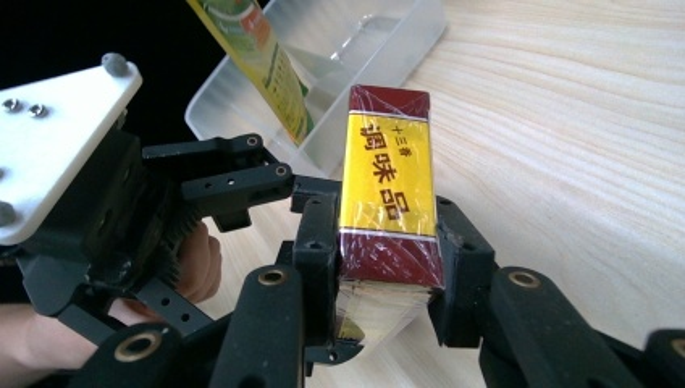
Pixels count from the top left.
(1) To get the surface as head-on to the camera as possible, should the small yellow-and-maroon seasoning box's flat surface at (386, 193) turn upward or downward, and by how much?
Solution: Turn it down by 29 degrees
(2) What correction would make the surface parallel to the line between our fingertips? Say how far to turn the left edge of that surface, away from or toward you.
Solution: Turn it away from me by 1 degree
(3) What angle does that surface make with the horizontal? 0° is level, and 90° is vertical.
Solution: 37 degrees
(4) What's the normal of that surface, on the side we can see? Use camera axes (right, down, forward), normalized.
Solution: x=0.03, y=-0.48, z=-0.88
